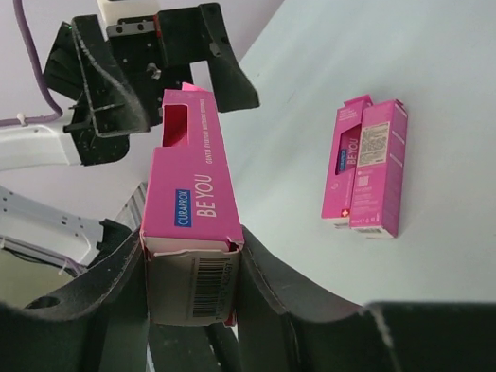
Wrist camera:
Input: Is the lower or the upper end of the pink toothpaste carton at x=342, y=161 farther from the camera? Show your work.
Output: Ends: upper x=352, y=94; lower x=333, y=227
Axis, lower to upper (right, down, forward): (0.22, -0.89, 0.41)
Result: the upper end
